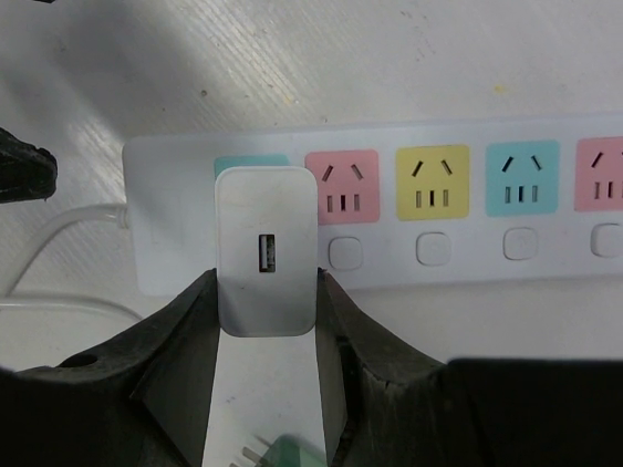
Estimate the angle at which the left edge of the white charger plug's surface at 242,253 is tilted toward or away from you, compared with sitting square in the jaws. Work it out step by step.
Normal (right, down, forward): x=0.09, y=0.15, z=-0.98
Line between the fingertips: x=1.00, y=0.00, z=0.05
Result: 3 deg toward
